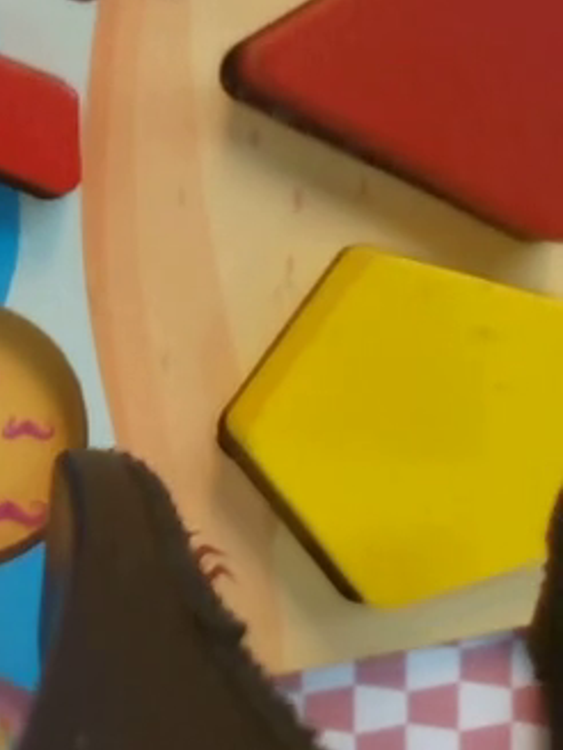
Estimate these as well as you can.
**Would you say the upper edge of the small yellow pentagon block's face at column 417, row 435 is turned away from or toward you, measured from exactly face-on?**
toward me

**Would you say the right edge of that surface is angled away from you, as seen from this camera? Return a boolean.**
true

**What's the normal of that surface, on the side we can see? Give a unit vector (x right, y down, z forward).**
x=0.18, y=0.17, z=-0.97

